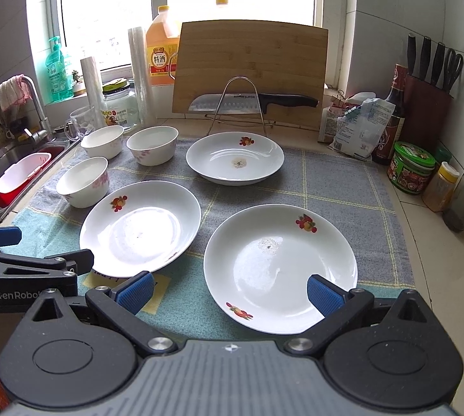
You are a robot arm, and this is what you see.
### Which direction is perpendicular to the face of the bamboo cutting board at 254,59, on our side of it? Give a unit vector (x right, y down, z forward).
[-0.22, 0.33, -0.92]

